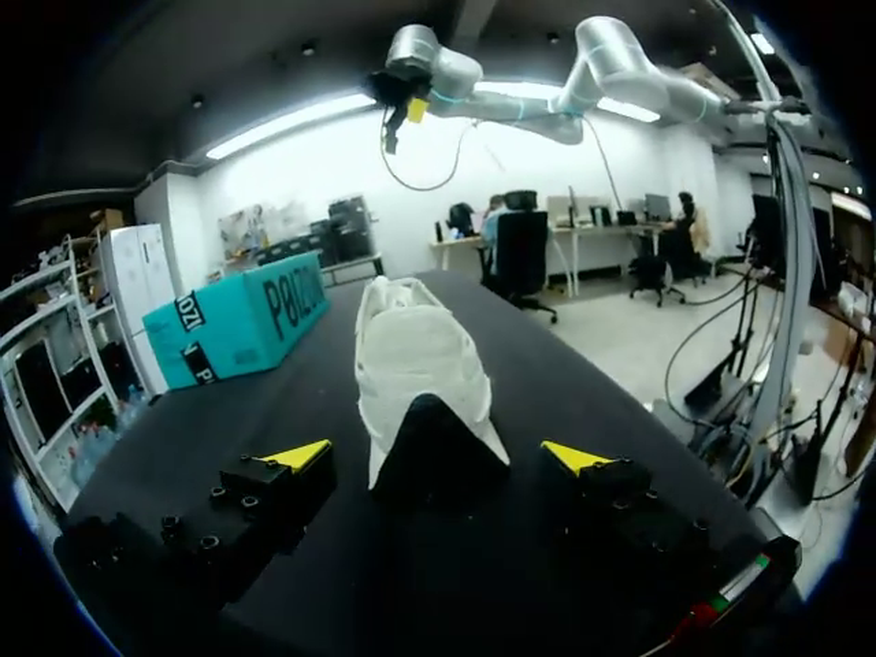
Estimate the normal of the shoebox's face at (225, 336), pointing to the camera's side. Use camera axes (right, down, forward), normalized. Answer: (0.15, 0.34, -0.93)
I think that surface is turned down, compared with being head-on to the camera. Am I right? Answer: Yes
